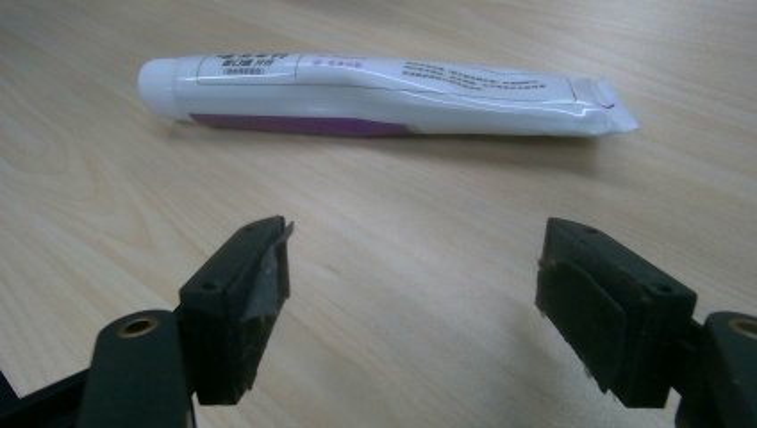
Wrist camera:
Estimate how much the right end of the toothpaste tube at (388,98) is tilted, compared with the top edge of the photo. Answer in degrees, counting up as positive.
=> -2
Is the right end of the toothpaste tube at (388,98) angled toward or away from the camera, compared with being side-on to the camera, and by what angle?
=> 14° toward
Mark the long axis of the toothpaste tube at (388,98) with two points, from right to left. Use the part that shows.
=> (640,109) and (139,89)
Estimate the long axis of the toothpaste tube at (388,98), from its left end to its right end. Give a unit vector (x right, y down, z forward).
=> (0.98, 0.09, -0.18)
